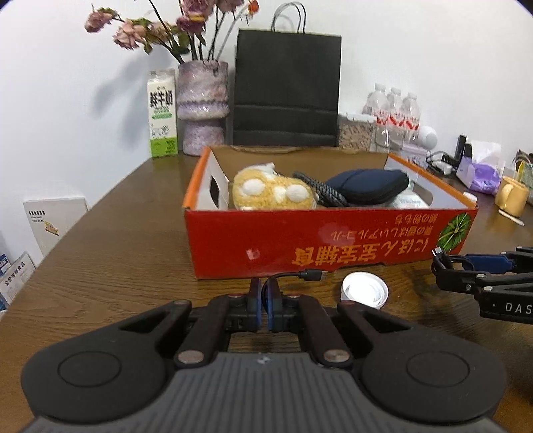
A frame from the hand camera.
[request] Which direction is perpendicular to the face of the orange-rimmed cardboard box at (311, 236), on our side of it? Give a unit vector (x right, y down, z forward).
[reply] x=0.13, y=0.52, z=-0.85
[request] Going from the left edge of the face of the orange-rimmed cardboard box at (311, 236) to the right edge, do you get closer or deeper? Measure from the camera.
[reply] deeper
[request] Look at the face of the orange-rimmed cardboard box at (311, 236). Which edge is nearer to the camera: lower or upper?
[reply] the upper edge
